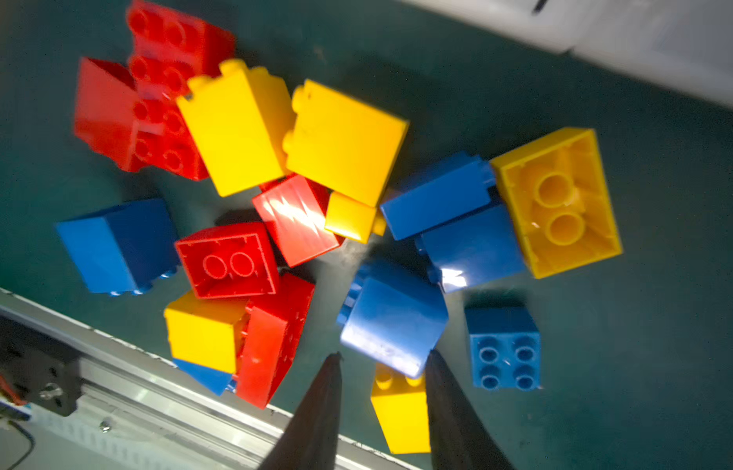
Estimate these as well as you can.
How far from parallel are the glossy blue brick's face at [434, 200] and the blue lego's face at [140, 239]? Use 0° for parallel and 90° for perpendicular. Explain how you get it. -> Normal (right, down, forward): (-0.16, 0.34, -0.93)
Other normal: (0.96, -0.11, -0.26)
Result: 87°
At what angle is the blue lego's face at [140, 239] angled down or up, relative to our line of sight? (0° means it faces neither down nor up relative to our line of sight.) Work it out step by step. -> Normal (right, down, forward): (0.96, -0.11, -0.26)
Result: 6° up
